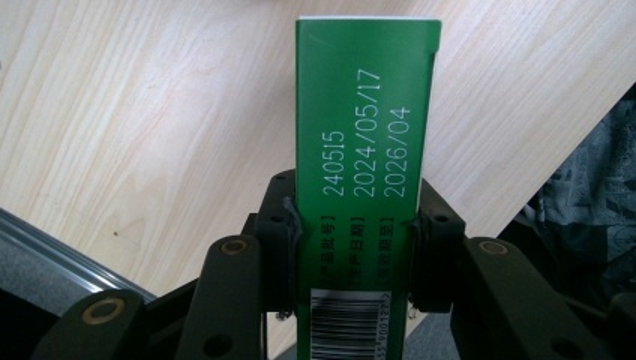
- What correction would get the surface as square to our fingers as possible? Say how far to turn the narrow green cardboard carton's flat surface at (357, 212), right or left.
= turn it 3 degrees right
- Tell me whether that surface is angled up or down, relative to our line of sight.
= down
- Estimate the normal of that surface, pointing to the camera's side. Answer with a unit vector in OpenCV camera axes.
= (-0.05, 0.26, -0.97)
